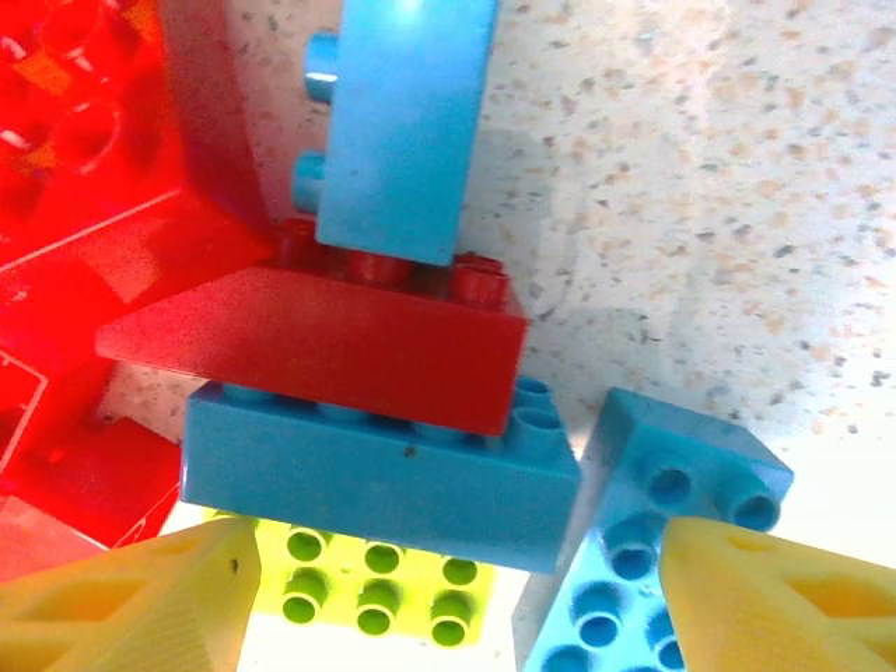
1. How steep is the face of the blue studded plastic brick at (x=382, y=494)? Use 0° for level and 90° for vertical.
1 deg
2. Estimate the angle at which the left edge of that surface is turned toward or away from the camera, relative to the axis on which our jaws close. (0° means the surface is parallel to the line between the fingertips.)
away from the camera by 1 deg
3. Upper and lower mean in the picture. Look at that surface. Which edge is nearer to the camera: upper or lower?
the upper edge
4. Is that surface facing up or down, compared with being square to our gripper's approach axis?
up
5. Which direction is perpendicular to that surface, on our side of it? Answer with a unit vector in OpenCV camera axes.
(-0.03, 0.26, -0.96)
